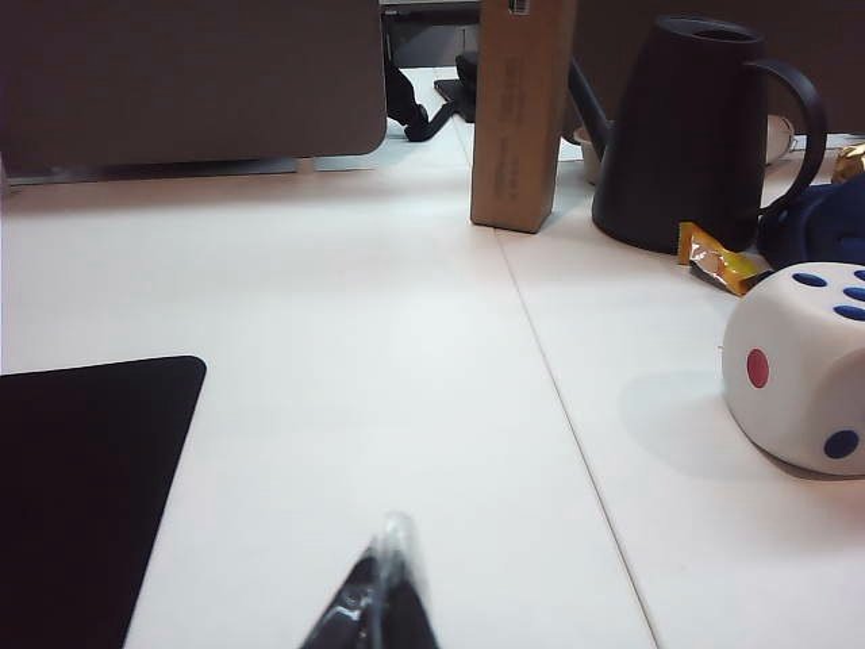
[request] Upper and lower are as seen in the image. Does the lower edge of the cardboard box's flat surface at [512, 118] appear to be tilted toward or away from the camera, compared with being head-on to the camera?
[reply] Away
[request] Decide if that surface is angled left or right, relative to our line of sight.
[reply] Left
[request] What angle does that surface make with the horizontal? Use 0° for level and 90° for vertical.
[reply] 89°
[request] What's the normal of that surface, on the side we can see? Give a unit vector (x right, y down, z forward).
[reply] x=-0.38, y=0.49, z=-0.78
